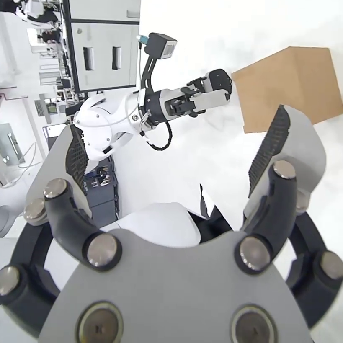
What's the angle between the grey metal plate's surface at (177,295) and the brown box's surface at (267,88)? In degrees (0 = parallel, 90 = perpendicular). 74 deg
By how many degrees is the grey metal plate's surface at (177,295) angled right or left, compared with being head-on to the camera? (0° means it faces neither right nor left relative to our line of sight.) 0 deg
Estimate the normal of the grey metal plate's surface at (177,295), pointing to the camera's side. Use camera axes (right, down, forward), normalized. [-0.02, -0.53, -0.85]
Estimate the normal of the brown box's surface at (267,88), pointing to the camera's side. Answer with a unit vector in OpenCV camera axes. [-0.83, 0.28, -0.48]
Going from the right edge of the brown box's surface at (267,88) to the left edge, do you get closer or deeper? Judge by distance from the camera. Deeper
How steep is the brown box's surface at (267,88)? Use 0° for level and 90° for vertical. 6 deg
